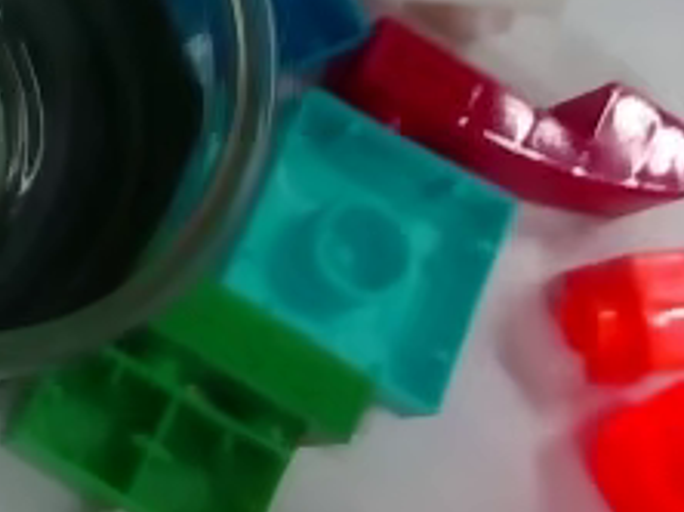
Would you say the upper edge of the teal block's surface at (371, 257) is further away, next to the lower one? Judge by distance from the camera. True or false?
true
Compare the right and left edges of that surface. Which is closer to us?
left
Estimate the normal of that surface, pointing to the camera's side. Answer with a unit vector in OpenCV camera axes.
(0.40, -0.18, -0.90)
